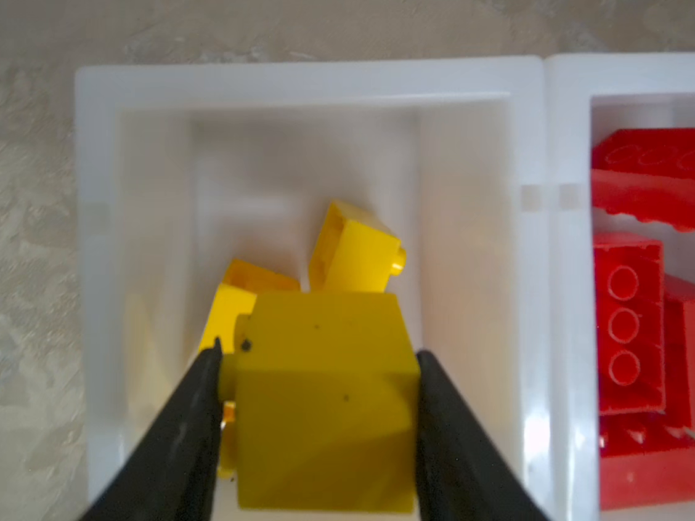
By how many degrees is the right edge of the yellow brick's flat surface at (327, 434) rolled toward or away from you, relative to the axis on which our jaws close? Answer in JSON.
{"direction": "away", "degrees": 2}
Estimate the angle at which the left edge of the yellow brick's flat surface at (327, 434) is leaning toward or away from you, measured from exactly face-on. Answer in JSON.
{"direction": "toward", "degrees": 2}
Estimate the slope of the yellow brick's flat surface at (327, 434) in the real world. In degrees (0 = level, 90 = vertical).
2 deg
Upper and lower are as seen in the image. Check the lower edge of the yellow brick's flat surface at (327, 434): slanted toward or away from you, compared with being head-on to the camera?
Away
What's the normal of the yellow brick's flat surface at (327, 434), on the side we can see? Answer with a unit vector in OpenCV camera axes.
(0.08, 0.27, -0.96)
